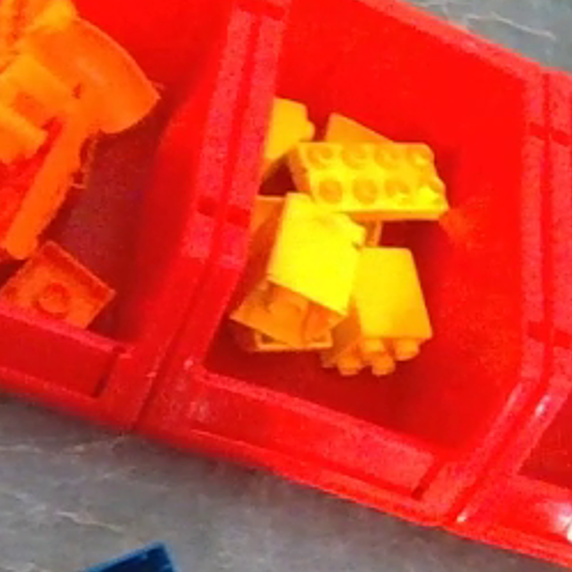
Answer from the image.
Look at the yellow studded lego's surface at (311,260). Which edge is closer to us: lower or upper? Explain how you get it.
Normal (right, down, forward): x=0.47, y=-0.43, z=-0.77
Result: lower

